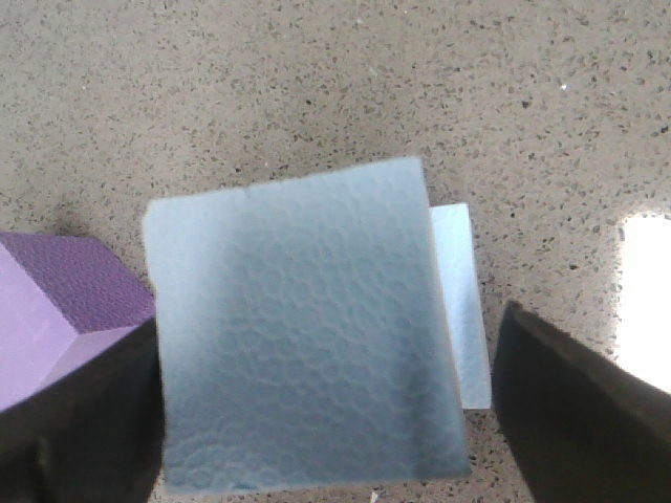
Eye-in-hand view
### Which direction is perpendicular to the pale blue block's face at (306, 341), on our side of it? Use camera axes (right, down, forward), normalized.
(-0.21, -0.07, -0.97)

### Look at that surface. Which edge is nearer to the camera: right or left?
The right edge

